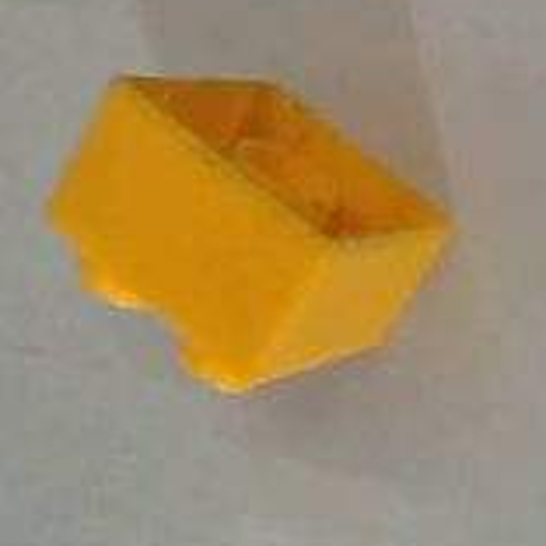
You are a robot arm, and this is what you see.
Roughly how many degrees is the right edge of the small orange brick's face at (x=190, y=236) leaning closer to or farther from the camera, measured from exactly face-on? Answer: closer by 34°
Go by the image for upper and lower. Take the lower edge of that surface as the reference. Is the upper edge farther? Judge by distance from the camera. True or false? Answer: false
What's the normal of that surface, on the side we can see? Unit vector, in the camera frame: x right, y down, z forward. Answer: (-0.51, 0.15, -0.84)
